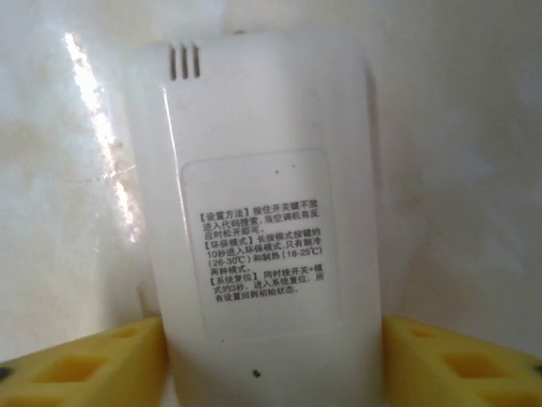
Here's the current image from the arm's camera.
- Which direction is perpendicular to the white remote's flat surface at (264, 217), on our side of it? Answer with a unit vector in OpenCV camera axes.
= x=0.05, y=0.14, z=-0.99
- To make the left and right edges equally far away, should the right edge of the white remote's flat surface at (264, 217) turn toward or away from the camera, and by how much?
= Turn it toward the camera by 2 deg.
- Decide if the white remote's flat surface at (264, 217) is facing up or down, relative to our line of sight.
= Down.
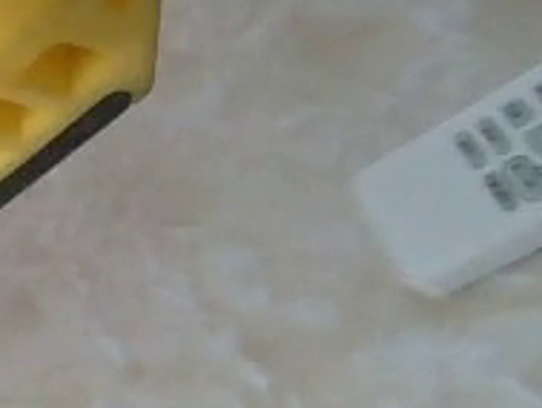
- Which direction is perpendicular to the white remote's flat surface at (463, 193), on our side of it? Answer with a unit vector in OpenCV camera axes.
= x=-0.54, y=-0.46, z=-0.70
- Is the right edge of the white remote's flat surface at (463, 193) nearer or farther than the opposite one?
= Nearer.
